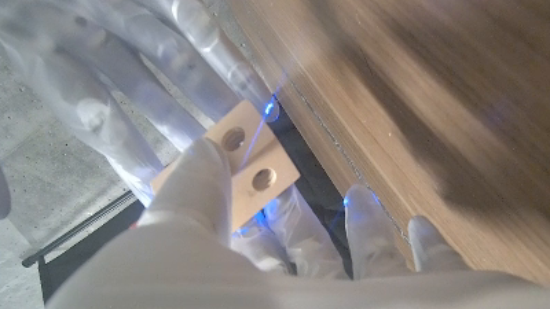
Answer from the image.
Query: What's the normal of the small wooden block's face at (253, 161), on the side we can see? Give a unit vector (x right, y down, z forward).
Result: [0.01, -0.08, -1.00]
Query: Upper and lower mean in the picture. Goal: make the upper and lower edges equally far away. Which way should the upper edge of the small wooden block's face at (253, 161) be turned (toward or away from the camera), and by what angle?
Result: turn it 3° toward the camera
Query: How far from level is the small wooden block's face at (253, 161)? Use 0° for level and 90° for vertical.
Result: 87°
